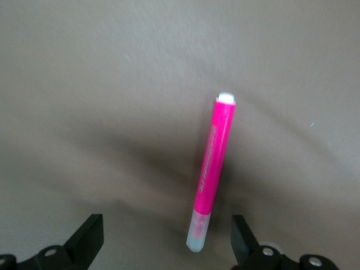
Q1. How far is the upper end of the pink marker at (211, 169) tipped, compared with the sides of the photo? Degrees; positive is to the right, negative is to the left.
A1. 12

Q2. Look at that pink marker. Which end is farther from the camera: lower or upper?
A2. Lower

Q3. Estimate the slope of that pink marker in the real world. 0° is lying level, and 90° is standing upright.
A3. 1°

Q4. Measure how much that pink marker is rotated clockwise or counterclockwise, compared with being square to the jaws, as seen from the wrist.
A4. CW by 11°

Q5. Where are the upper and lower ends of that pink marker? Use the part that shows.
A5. (228, 93) and (193, 251)

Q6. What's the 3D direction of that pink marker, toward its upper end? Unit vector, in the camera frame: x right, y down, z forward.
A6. (0.17, -0.96, -0.23)

